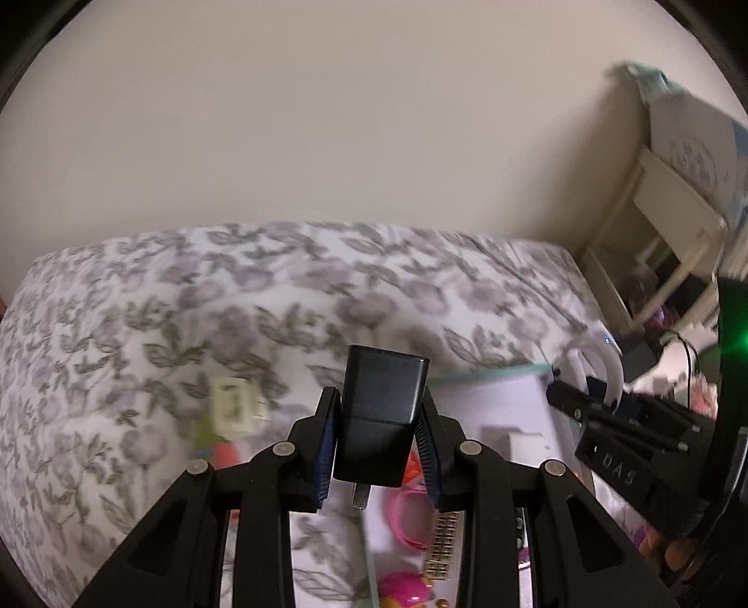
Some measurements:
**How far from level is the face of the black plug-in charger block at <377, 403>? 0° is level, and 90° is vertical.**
25 deg

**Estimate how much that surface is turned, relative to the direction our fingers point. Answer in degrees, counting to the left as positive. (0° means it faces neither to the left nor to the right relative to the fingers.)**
3

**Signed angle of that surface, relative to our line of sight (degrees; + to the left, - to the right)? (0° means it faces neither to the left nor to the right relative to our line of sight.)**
1

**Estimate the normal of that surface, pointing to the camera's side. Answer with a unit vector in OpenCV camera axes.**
[-0.03, -0.25, -0.97]

